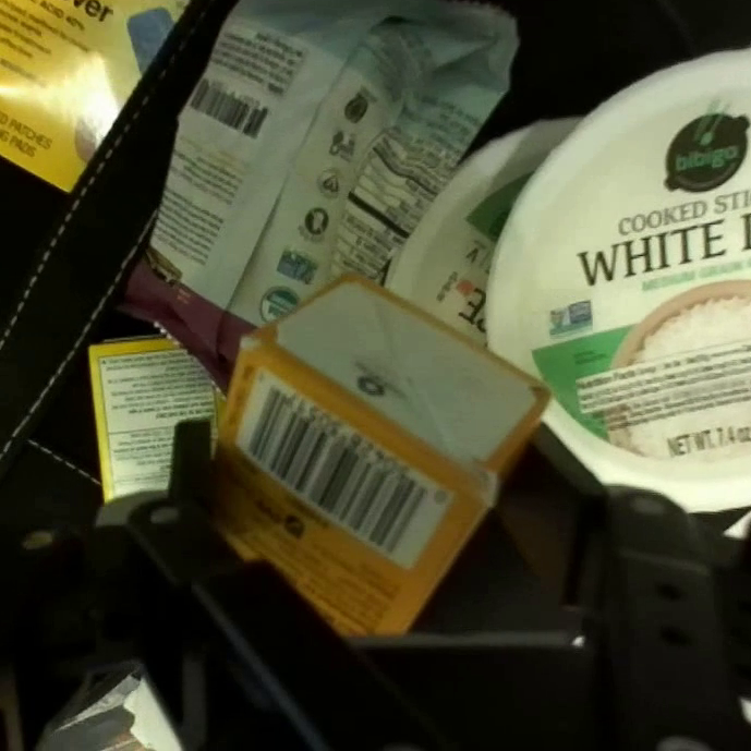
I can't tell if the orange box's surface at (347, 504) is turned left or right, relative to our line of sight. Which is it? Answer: left
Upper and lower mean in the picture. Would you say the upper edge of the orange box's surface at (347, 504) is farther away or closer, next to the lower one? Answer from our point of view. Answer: closer
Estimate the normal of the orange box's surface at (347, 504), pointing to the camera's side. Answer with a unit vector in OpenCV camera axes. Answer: [-0.31, 0.35, -0.89]
